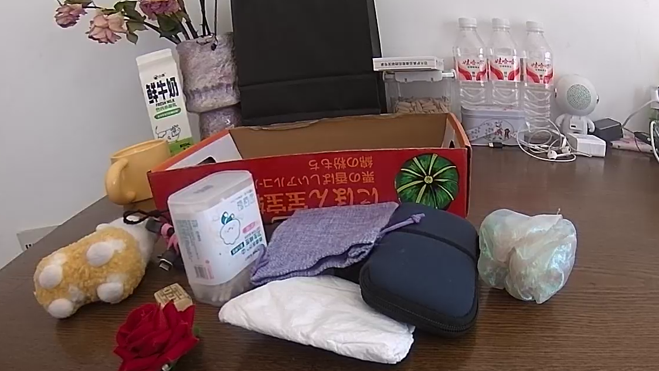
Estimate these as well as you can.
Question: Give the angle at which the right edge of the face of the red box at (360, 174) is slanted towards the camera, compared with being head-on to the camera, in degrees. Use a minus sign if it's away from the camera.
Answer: 7

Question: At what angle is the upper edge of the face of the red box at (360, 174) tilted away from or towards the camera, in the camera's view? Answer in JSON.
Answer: {"direction": "towards", "degrees": 18}

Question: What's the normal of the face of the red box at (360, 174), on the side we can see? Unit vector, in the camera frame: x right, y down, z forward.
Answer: x=-0.18, y=0.34, z=-0.92

